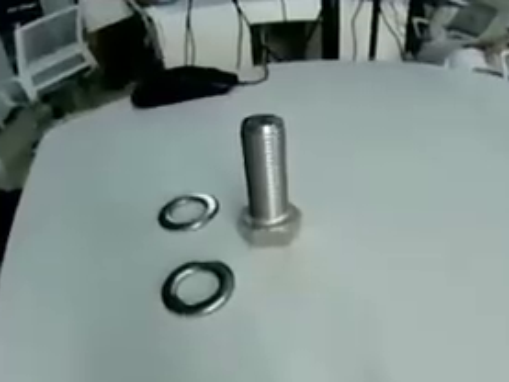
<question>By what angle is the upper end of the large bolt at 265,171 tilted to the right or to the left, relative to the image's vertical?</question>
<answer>7 degrees left</answer>
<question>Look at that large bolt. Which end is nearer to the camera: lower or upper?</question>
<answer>upper</answer>
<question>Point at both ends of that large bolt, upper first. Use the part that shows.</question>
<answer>259,115 and 272,227</answer>
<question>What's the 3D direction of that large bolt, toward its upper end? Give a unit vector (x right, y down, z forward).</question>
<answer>(-0.11, -0.83, -0.55)</answer>
